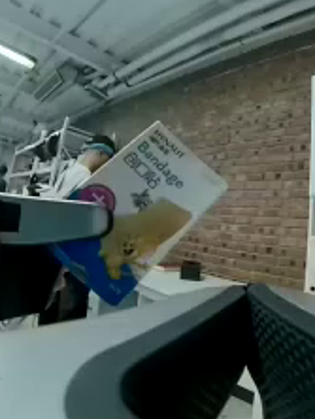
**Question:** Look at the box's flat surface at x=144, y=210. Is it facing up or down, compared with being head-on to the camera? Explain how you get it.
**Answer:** Normal (right, down, forward): (0.06, -0.17, -0.98)
Result: Up

